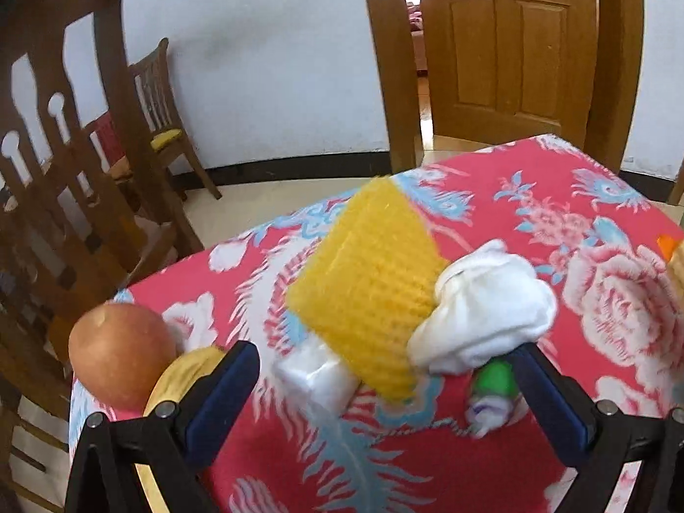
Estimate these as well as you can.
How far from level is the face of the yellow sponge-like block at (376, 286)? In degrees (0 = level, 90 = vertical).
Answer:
57°
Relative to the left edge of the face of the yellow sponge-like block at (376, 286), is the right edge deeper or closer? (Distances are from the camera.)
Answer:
deeper
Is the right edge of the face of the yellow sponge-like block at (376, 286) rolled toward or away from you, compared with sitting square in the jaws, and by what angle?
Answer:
away from me by 42°
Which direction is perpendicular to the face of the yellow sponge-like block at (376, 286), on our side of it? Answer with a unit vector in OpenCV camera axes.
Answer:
x=0.56, y=-0.16, z=-0.81
